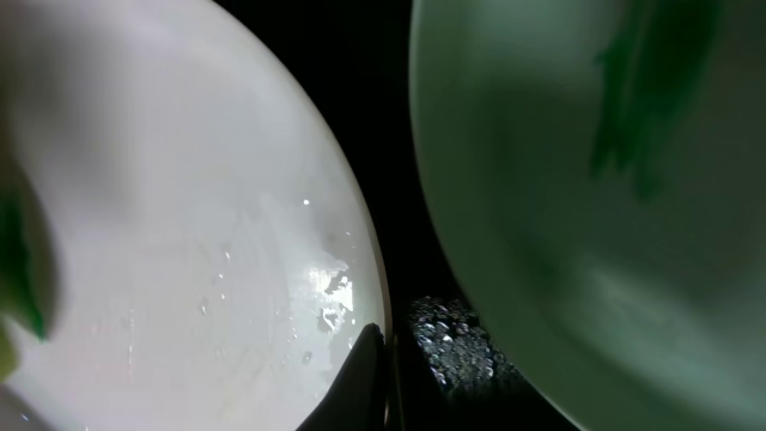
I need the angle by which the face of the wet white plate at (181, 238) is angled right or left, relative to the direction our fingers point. 13 degrees left
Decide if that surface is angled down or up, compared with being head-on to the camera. down
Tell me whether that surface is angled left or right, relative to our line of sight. left
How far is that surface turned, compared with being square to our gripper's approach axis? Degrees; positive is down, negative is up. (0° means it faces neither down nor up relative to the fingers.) -14
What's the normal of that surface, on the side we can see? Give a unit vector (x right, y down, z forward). [-0.22, 0.18, -0.96]
